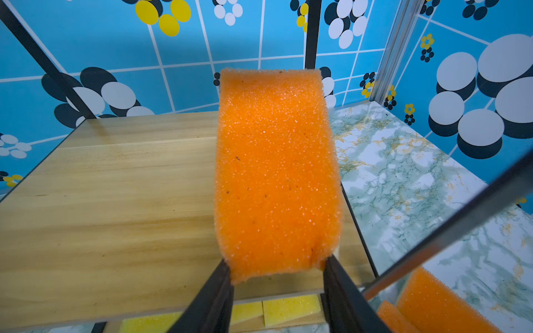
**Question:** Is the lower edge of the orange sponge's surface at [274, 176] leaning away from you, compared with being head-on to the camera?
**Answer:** no

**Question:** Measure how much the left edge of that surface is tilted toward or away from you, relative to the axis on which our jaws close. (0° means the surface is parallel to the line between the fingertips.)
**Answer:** 5 degrees toward me

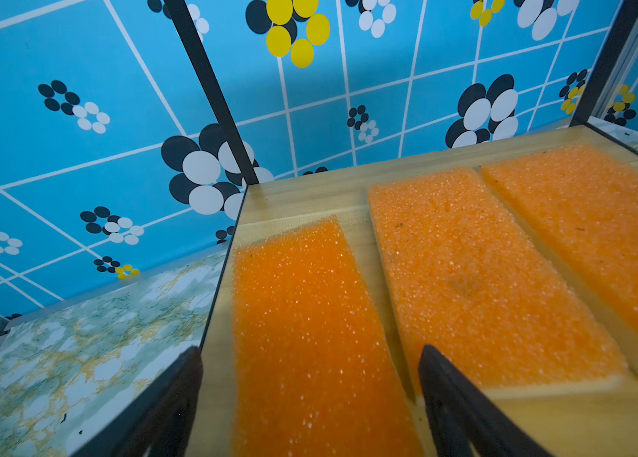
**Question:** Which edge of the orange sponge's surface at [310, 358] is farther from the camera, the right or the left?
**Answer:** the left edge

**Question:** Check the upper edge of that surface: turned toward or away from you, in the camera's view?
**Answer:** away from me

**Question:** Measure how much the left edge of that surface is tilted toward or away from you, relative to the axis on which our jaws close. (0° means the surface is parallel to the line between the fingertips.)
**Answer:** 13 degrees away from me

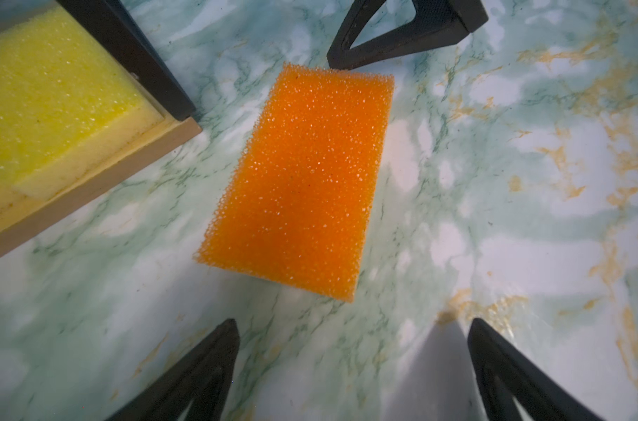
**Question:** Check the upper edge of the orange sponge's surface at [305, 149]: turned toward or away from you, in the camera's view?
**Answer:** away from me

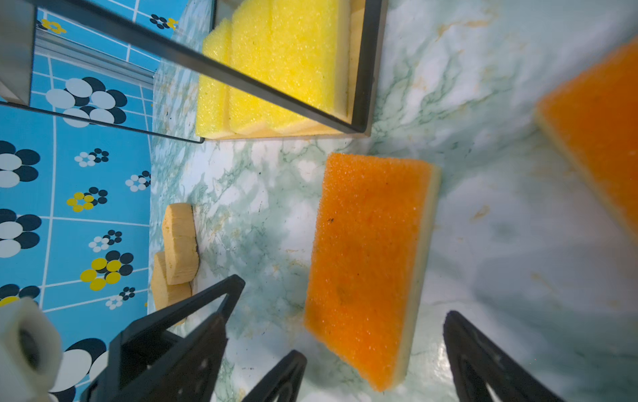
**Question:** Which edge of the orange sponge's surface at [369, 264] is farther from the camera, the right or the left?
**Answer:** the left edge

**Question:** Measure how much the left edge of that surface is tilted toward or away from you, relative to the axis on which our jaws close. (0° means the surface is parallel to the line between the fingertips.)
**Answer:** 42 degrees away from me

